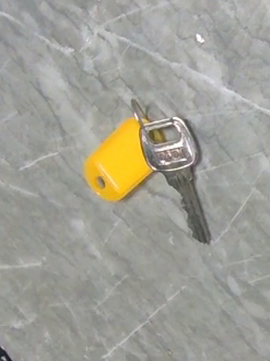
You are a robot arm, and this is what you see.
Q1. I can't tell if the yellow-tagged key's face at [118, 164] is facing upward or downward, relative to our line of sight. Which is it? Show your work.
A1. Normal (right, down, forward): x=-0.69, y=0.25, z=-0.68
Result: down

